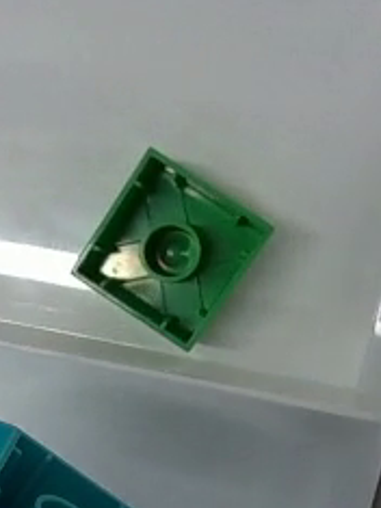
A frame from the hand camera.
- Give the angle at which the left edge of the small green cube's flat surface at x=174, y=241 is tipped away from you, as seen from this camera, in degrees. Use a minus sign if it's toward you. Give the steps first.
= Normal (right, down, forward): [-0.08, -0.04, -1.00]
Result: 5
